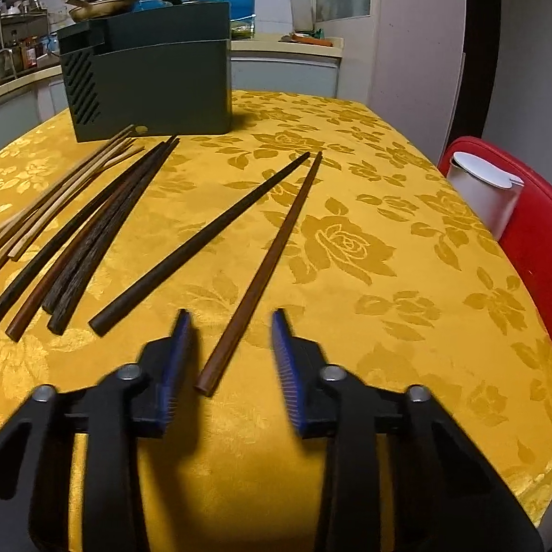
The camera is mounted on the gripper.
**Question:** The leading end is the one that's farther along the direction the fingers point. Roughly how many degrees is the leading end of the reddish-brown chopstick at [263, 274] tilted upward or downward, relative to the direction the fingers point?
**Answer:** 27 deg up

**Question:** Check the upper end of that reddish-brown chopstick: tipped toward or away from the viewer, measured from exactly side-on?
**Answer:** away

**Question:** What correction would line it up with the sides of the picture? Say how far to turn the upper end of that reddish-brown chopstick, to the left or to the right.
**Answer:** turn it 27 deg left

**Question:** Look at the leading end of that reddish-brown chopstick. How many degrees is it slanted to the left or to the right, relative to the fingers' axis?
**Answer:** 27 deg right

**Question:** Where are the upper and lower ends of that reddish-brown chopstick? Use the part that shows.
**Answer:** [321, 152] and [200, 393]

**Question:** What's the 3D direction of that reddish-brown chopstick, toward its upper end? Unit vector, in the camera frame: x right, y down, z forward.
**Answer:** x=0.31, y=-0.67, z=0.68

